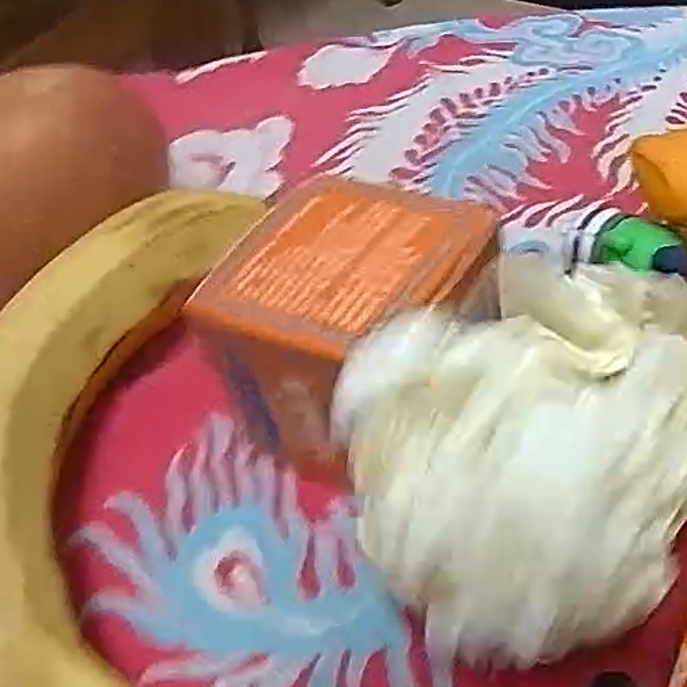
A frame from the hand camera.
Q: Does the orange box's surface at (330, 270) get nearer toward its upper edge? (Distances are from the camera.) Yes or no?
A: No
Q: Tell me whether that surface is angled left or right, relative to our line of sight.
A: Left
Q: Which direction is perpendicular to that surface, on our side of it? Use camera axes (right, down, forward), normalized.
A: x=-0.24, y=-0.69, z=-0.68
